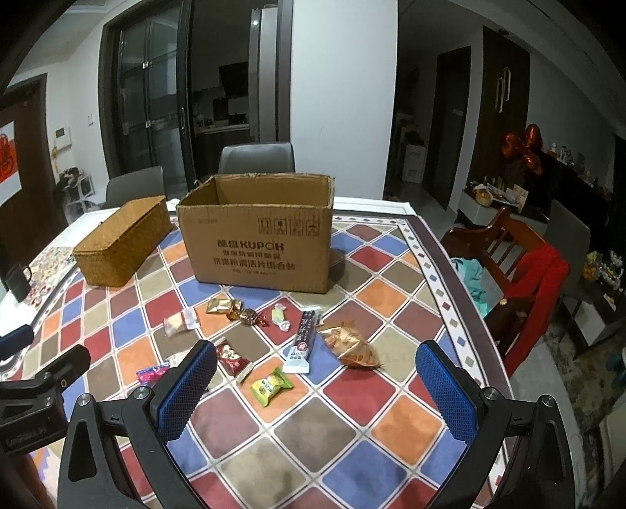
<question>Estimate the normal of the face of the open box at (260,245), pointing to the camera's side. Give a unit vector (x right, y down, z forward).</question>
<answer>x=-0.10, y=0.59, z=-0.80</answer>
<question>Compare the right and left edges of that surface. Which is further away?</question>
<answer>left</answer>
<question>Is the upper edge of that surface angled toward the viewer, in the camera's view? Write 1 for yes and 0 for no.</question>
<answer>1</answer>
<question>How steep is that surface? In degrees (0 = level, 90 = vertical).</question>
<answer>89 degrees</answer>
